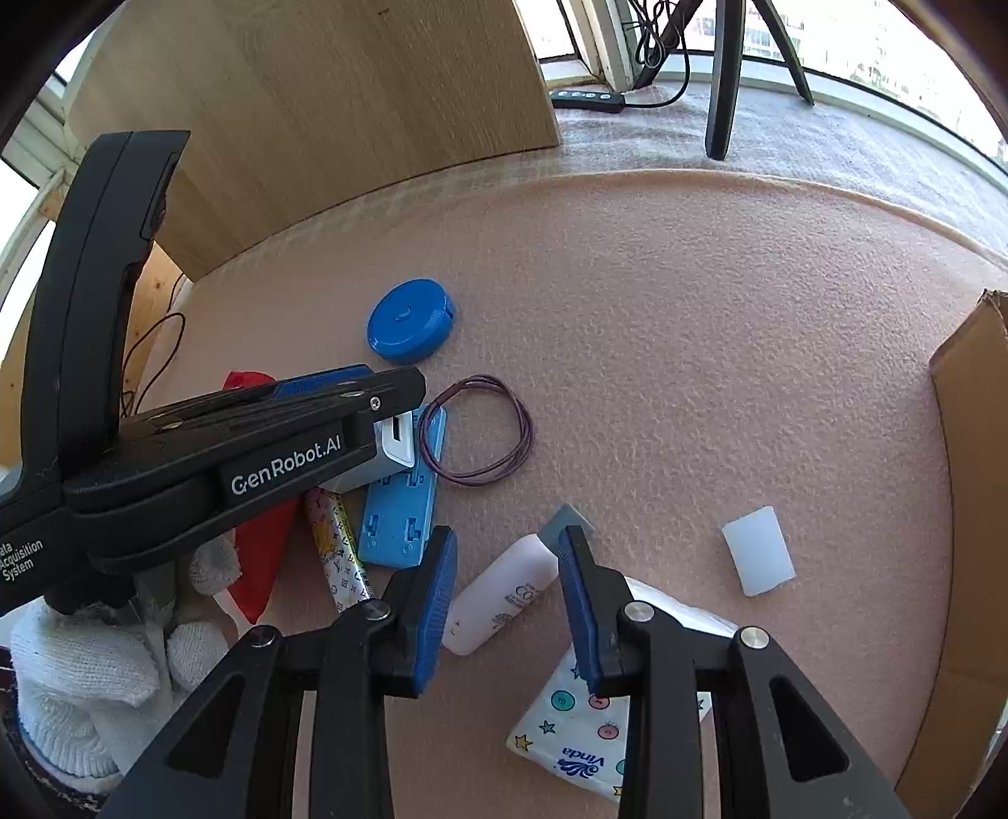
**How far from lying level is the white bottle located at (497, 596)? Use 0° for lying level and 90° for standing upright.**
4°.

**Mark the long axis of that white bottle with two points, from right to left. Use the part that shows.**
(548, 545) and (444, 646)

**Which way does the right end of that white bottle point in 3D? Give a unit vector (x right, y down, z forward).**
[0.66, -0.75, -0.02]

